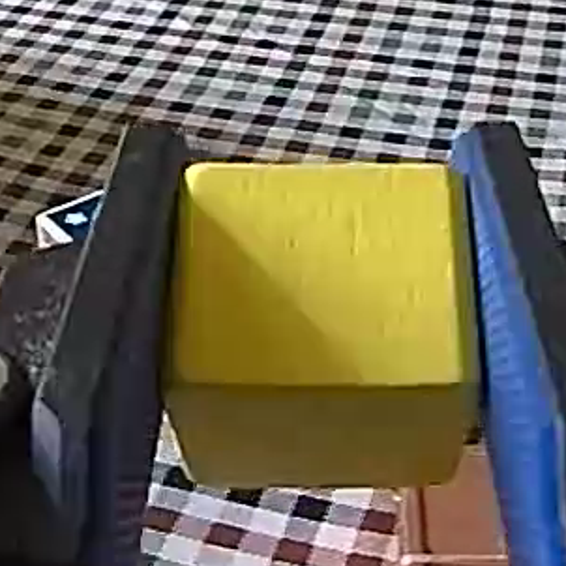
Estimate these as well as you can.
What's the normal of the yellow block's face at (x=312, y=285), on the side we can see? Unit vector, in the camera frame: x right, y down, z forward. x=0.00, y=-0.40, z=-0.92
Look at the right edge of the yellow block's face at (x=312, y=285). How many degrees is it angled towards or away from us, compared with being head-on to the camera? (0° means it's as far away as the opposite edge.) away by 1°
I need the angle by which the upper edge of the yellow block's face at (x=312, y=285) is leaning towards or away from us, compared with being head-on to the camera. away by 23°
